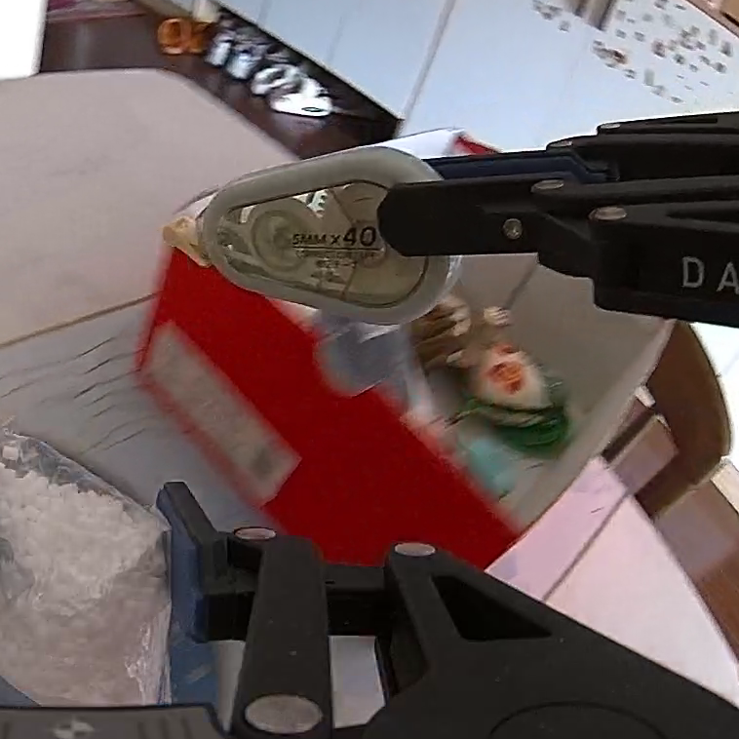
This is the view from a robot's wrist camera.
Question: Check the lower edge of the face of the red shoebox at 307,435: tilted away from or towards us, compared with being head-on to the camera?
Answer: away from us

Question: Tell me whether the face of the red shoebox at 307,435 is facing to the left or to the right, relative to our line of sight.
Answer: to the left

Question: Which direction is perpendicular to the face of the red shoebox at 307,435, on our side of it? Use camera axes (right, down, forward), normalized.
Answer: (-0.54, 0.38, -0.75)

